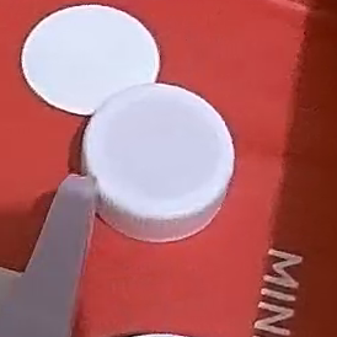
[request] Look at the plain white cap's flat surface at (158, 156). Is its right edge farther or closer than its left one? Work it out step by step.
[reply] Normal (right, down, forward): x=0.18, y=-0.42, z=-0.89
Result: farther
